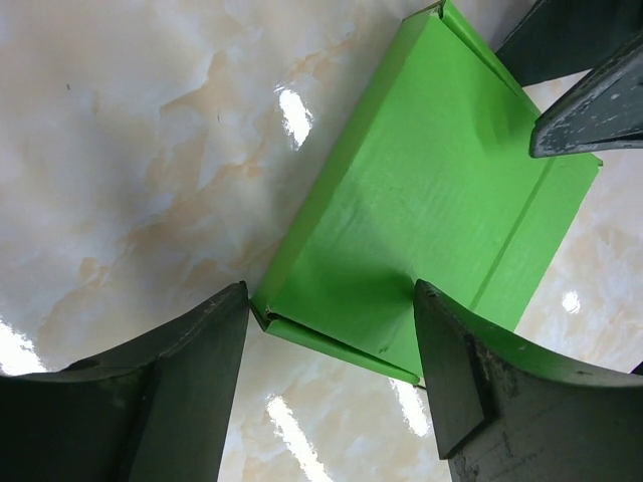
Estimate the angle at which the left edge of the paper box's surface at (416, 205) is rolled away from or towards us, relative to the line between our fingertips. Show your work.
Normal (right, down, forward): x=0.34, y=0.17, z=-0.92
Line between the fingertips: x=1.00, y=0.00, z=-0.03
Result: towards us by 22°

